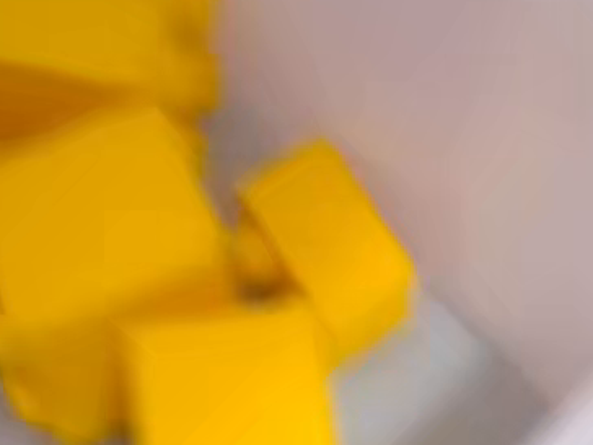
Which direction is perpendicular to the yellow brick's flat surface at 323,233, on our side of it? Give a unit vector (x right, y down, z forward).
(-0.05, -0.59, -0.80)
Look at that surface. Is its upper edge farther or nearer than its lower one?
farther
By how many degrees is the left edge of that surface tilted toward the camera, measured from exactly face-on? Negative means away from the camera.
-2
